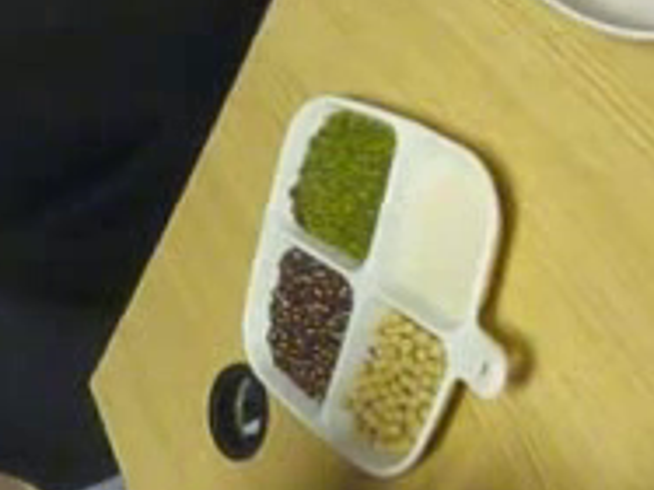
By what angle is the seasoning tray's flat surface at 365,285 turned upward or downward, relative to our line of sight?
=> down by 1°
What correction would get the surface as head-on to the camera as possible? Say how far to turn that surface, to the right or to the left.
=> turn it right by 54°
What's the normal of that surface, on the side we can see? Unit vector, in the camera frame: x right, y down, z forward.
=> x=-0.82, y=0.00, z=-0.57
